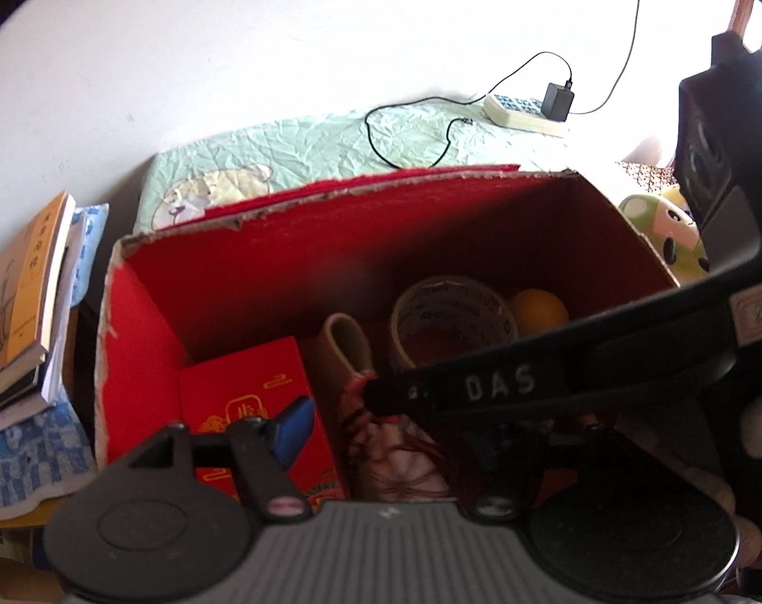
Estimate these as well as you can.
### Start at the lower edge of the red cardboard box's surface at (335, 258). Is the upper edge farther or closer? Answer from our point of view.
Closer.

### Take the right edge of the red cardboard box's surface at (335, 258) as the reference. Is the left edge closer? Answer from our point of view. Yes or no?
Yes.

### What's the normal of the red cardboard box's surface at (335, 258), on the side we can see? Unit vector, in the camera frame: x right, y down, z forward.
[0.34, 0.76, -0.55]

